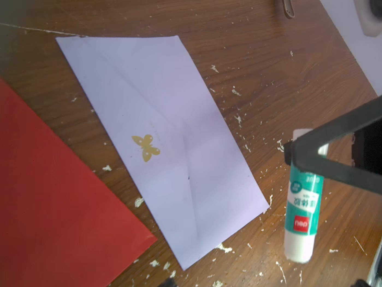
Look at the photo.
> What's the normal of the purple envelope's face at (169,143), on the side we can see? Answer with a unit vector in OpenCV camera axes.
(0.18, -0.40, -0.90)
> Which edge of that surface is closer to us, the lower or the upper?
lower
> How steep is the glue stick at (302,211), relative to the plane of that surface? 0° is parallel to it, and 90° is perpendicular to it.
28°
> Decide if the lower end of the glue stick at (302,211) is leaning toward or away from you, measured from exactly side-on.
away
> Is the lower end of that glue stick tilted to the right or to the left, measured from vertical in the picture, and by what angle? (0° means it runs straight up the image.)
left by 6°
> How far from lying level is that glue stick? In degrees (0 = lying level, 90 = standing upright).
28°
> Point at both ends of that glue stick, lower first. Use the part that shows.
(297,262) and (307,164)
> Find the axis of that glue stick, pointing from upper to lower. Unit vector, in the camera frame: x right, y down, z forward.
(-0.01, 1.00, 0.07)
